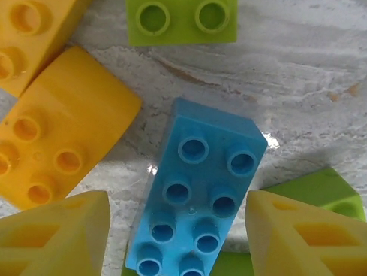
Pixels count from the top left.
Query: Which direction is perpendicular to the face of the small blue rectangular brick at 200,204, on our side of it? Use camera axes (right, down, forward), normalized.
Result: (0.04, 0.42, -0.90)
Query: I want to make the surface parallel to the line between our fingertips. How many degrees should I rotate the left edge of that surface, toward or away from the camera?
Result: Turn it 1° away from the camera
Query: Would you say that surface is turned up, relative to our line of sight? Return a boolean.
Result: False
